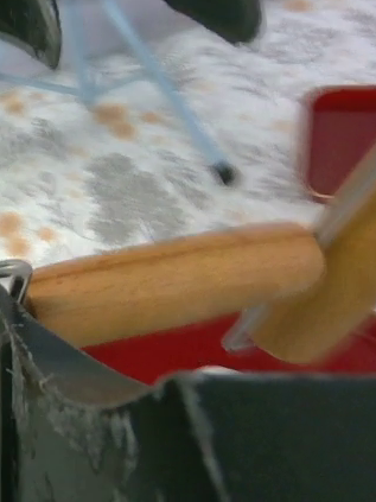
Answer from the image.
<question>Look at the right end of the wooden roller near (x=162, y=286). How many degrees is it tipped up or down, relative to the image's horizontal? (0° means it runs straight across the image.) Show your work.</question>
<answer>Ends: right (x=320, y=250); left (x=31, y=316)
Result: 13 degrees up.</answer>
